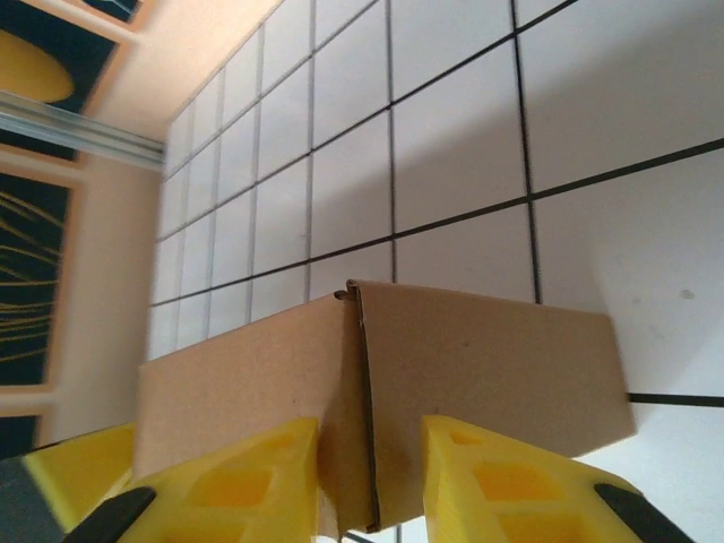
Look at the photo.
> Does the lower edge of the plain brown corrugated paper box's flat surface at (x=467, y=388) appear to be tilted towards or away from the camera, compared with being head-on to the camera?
towards
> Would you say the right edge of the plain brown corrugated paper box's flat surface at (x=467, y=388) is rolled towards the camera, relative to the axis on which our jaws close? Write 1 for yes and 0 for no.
0
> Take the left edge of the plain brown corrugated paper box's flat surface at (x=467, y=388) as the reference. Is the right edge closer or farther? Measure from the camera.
farther
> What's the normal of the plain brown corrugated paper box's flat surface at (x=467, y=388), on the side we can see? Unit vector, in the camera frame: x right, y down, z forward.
(0.66, -0.25, -0.70)
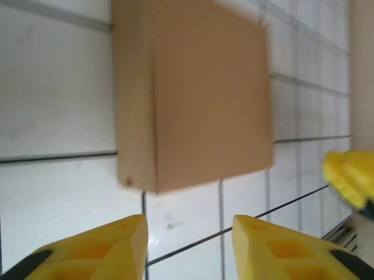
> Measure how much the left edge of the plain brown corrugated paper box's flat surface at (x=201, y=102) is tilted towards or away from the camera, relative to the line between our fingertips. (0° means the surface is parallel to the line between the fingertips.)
towards by 40°
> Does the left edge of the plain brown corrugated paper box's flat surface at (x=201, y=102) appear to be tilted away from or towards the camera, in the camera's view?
towards
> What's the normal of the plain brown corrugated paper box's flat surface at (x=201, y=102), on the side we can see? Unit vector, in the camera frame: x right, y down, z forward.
(0.64, -0.02, -0.76)
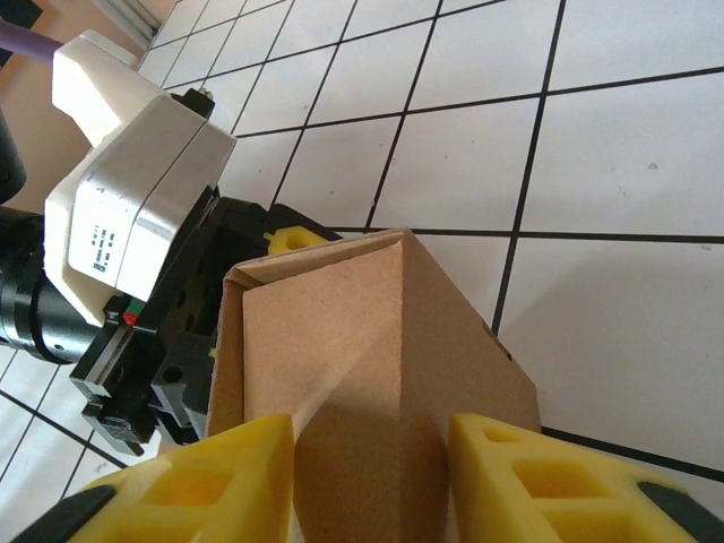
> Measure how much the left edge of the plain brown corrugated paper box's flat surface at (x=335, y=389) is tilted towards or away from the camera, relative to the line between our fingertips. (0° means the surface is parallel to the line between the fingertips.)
away by 33°
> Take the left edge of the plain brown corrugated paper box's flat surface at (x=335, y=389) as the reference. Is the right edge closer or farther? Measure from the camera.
closer
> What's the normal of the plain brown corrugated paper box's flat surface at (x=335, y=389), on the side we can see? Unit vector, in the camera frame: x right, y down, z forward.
(-0.56, -0.30, -0.77)
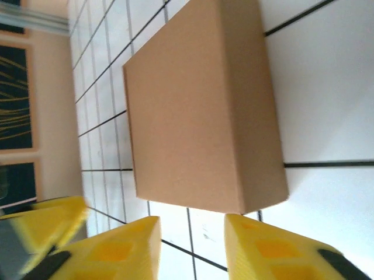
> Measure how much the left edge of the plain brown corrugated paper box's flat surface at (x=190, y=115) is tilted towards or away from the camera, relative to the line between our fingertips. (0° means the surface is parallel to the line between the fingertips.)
away by 51°
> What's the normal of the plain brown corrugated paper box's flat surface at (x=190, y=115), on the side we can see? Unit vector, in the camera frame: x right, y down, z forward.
(-0.79, 0.03, -0.62)
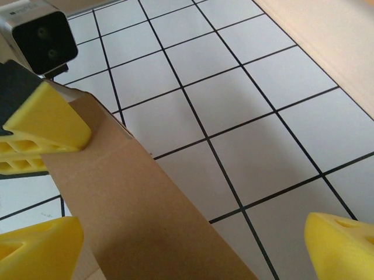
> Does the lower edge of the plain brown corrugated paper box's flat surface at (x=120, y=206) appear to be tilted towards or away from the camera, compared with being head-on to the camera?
towards
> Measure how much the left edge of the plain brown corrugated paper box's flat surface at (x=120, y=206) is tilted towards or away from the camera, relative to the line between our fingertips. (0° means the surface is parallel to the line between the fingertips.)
away by 1°
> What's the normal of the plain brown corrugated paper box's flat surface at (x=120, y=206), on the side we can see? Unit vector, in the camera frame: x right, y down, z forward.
(-0.04, -0.56, -0.82)
